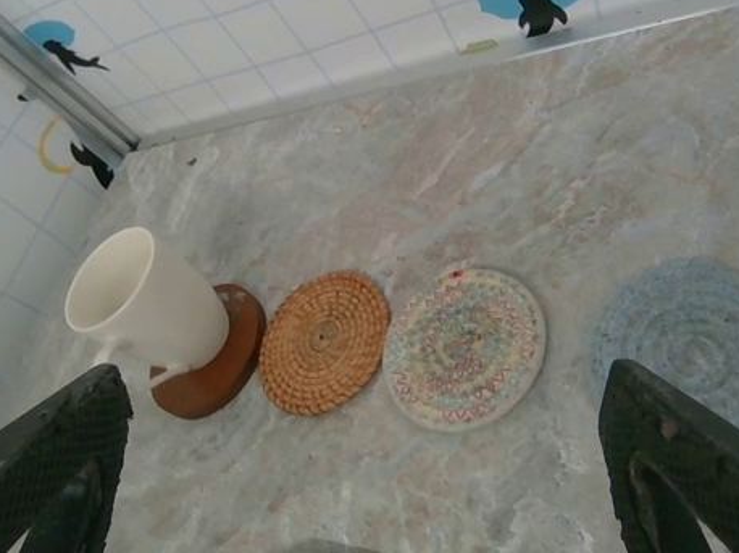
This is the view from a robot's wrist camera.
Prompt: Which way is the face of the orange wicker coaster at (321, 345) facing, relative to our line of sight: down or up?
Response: Up

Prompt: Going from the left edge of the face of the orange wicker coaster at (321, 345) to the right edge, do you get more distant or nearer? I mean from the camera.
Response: Nearer

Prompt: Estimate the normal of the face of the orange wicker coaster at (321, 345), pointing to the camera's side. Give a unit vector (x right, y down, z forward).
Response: (-0.48, -0.48, -0.73)

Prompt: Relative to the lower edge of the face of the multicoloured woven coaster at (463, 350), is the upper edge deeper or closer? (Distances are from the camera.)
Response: Deeper

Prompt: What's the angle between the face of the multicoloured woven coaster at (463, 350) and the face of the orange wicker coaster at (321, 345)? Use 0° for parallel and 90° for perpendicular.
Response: 2 degrees

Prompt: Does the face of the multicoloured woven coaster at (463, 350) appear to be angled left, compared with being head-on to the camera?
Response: Yes

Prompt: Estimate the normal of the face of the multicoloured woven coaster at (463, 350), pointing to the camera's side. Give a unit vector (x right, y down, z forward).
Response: (-0.50, -0.48, -0.72)

